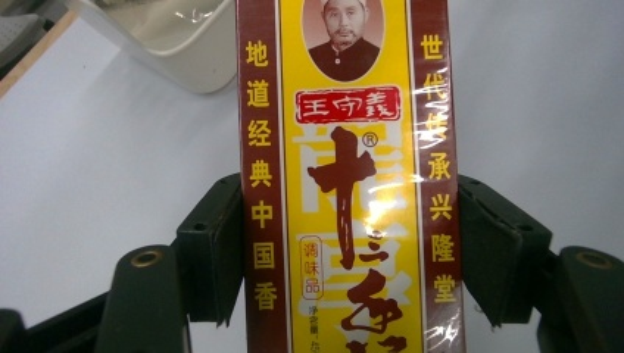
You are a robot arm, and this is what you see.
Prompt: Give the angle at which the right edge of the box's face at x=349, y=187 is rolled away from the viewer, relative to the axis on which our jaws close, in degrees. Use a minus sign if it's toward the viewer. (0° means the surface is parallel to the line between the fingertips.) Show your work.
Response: Normal (right, down, forward): [-0.02, -0.02, -1.00]
Line between the fingertips: [1.00, 0.00, 0.00]
Result: -1

